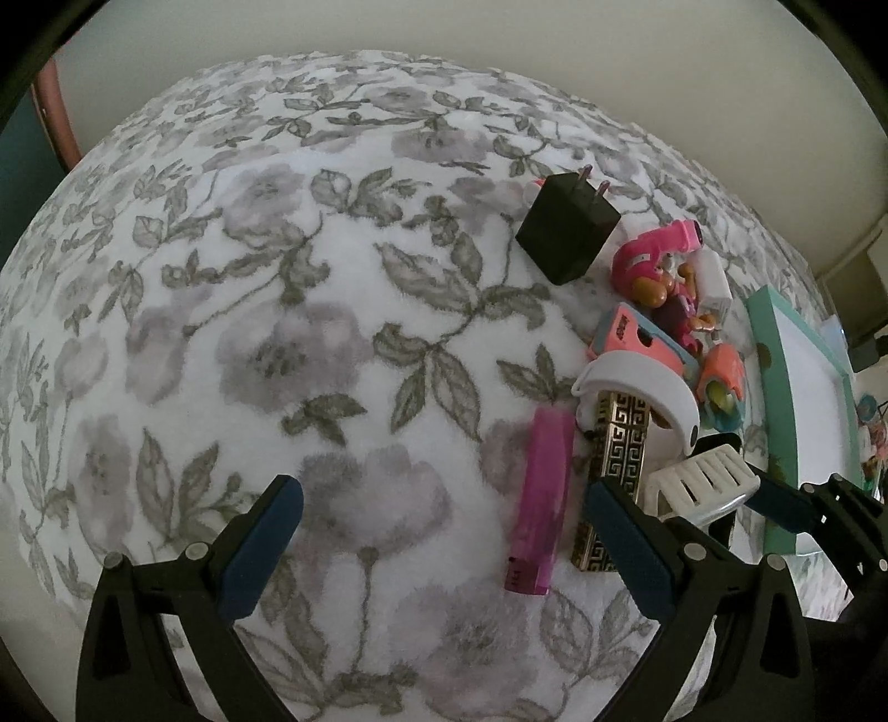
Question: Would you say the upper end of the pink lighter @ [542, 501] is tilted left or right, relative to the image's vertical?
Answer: right

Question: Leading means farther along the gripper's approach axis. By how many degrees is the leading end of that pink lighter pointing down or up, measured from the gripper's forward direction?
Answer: up by 53°

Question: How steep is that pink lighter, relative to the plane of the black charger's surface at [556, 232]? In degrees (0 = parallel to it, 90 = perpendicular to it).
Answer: 43°

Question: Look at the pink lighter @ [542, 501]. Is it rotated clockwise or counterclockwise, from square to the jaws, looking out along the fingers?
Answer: clockwise

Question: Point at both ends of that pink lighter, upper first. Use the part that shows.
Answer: [555, 406] and [524, 594]

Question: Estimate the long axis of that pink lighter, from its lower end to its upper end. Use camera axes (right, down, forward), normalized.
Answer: (0.21, -0.88, 0.42)

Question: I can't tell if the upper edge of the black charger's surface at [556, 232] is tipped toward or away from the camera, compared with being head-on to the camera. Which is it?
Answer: toward the camera

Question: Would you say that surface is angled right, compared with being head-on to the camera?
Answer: no

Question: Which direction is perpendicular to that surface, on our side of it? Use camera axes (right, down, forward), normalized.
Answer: (-0.84, 0.40, -0.37)

